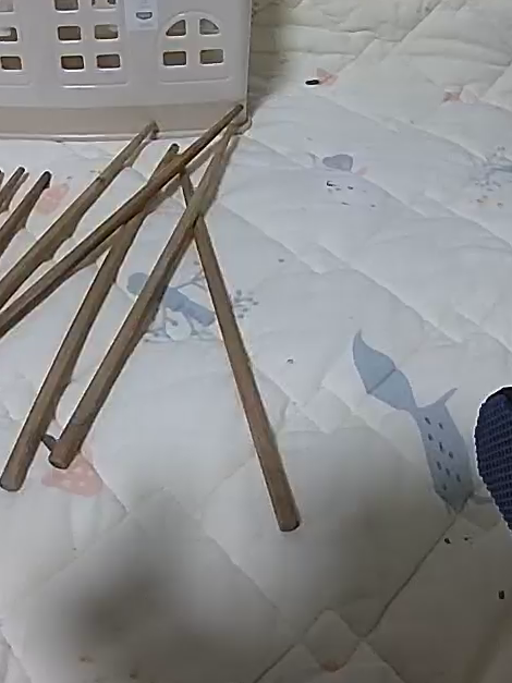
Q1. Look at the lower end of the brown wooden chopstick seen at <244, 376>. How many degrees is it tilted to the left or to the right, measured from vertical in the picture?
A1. To the right by 17°.

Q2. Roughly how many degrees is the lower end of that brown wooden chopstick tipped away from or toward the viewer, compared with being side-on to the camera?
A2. Toward the viewer by 39°.

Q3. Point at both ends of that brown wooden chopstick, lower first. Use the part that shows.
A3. <291, 531> and <196, 219>

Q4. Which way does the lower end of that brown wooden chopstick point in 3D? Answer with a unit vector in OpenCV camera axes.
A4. x=0.25, y=0.74, z=-0.63

